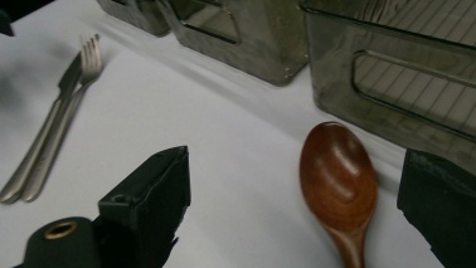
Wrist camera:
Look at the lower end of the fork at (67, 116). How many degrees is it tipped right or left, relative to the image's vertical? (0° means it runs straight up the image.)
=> Left by 26°
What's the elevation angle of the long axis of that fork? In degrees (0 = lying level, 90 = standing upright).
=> 1°
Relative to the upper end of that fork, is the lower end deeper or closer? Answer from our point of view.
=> Closer
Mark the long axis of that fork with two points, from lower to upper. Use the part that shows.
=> (25, 200) and (104, 39)
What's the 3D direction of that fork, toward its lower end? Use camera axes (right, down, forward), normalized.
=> x=0.01, y=0.79, z=-0.62
